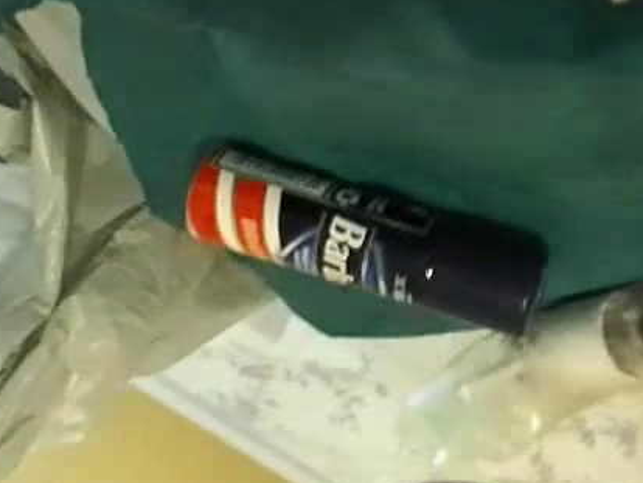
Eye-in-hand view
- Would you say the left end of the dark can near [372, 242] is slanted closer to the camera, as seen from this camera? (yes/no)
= no
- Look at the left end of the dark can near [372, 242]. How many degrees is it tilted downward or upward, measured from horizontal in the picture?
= 18 degrees up
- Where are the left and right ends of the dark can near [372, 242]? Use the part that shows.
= [190, 185] and [540, 295]
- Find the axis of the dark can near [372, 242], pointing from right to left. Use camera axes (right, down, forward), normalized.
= [-0.93, -0.29, 0.23]
